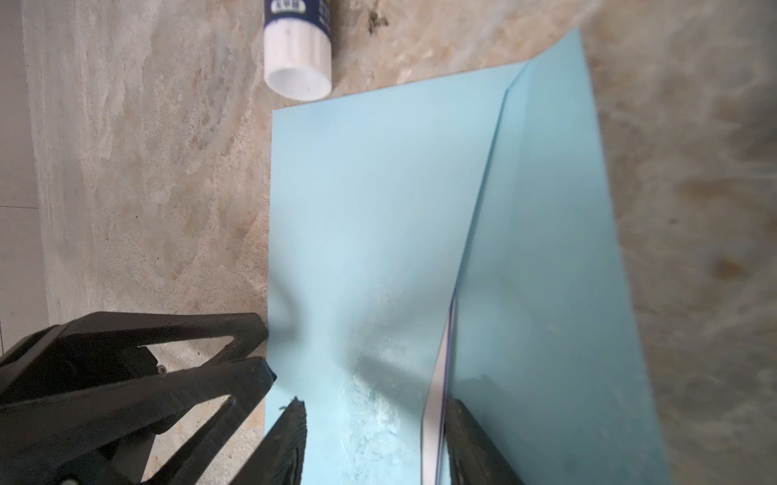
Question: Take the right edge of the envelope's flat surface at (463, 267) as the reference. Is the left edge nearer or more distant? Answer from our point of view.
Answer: more distant

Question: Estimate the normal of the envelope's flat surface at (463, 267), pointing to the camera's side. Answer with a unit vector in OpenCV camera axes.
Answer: (-0.47, 0.02, -0.88)

